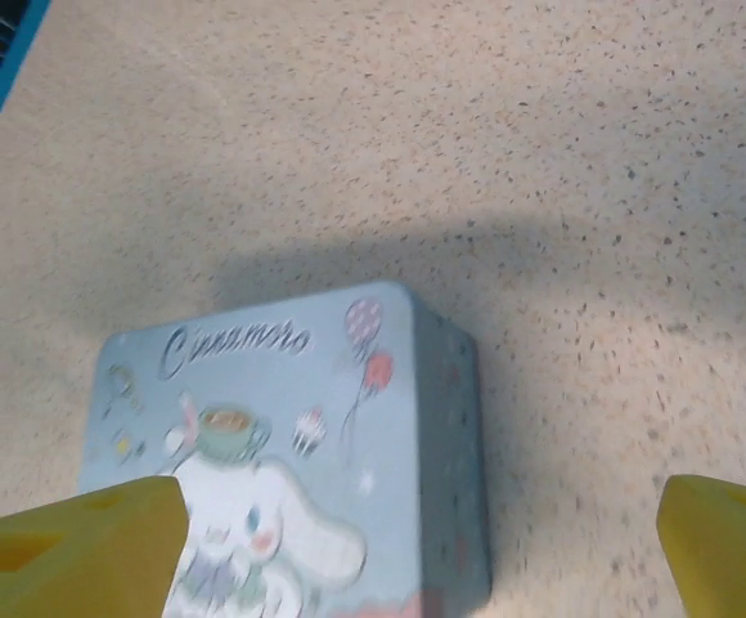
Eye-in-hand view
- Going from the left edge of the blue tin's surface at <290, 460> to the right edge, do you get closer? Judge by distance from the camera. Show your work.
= Normal (right, down, forward): [-0.50, -0.24, -0.83]
Result: yes
